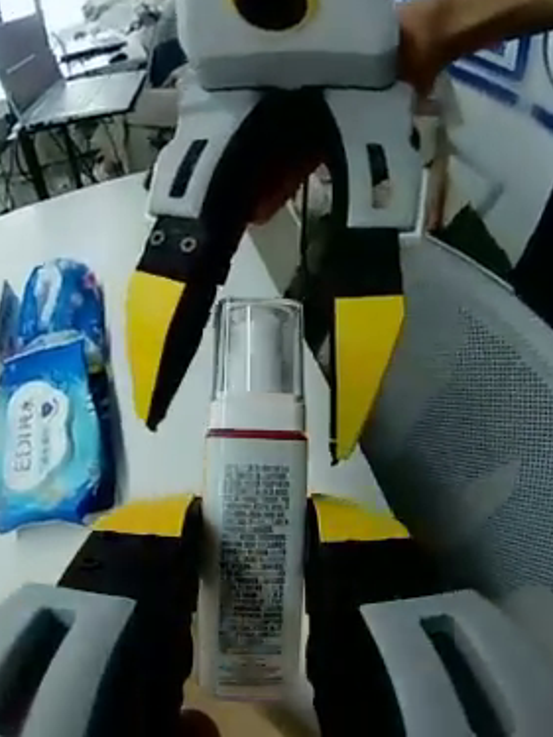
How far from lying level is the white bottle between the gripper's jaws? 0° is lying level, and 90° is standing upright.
12 degrees
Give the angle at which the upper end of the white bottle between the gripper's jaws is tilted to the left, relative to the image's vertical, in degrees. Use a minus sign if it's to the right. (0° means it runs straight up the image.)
-2
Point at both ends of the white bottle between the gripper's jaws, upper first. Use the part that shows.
(260,299) and (246,700)
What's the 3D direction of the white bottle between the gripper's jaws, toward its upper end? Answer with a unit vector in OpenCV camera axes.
(0.01, -0.92, 0.39)
